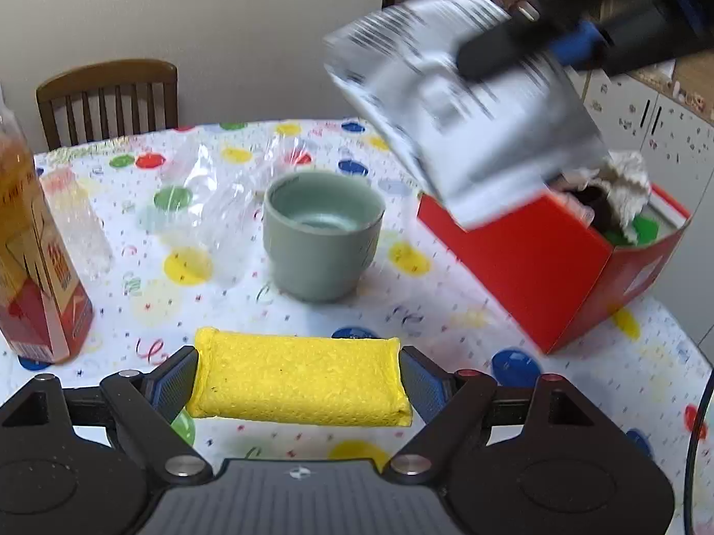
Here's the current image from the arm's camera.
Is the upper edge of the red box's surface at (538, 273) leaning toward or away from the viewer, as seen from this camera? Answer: Toward the viewer.
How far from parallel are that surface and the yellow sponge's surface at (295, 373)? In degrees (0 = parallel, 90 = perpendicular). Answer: 82°.
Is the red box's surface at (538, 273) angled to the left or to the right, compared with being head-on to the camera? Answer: To the left.
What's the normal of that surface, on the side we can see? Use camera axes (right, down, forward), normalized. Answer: x=-0.89, y=0.18, z=-0.42
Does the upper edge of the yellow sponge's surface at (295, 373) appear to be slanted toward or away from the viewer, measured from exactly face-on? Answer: Away from the viewer.
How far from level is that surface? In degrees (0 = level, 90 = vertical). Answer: 11°.
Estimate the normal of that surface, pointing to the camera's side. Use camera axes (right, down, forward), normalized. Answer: x=0.07, y=-0.65, z=-0.76
